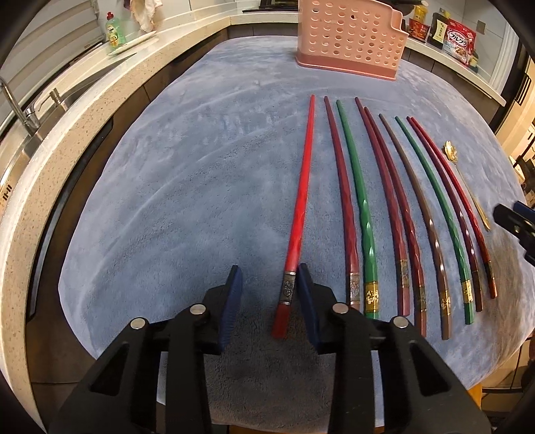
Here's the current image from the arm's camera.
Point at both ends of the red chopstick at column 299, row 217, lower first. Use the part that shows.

column 277, row 338 and column 313, row 94

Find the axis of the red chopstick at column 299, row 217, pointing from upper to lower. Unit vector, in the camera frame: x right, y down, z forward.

(-0.20, 0.88, -0.44)

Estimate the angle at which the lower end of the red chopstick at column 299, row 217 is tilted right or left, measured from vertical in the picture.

8° left.

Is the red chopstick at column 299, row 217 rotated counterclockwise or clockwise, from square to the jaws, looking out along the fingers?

Clockwise.

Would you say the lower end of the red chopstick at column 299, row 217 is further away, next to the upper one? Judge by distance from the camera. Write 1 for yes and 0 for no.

0

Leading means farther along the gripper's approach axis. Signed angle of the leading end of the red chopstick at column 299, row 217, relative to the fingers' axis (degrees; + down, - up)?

-48

